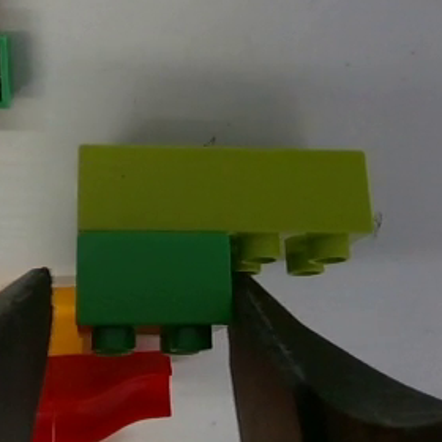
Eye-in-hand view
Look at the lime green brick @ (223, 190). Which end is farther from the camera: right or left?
The right end.
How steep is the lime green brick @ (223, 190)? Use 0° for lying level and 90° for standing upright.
2 degrees.
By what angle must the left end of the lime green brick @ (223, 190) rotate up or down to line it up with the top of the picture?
Turn it 1 degree down.
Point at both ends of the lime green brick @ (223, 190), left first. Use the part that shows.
(78, 188) and (374, 193)
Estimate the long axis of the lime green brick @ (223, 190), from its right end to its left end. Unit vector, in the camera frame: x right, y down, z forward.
(-0.99, -0.01, -0.17)
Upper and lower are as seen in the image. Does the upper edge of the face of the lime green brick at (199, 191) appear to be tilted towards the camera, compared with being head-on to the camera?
No.
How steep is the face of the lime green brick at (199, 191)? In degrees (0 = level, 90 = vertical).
36 degrees.
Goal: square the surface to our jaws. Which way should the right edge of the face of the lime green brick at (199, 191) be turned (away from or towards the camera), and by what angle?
Turn it 4 degrees towards the camera.
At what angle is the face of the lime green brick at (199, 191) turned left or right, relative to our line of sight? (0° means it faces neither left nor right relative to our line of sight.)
7 degrees right.
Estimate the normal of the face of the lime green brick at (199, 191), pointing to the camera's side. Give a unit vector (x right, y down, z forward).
(0.15, -0.19, -0.97)
